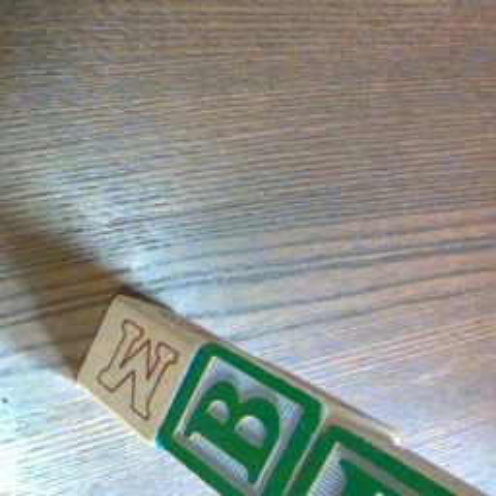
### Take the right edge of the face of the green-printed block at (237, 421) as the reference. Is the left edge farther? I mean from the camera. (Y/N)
Y

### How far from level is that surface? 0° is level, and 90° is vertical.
83°

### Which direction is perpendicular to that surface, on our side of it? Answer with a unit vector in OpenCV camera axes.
(-0.43, -0.23, -0.87)

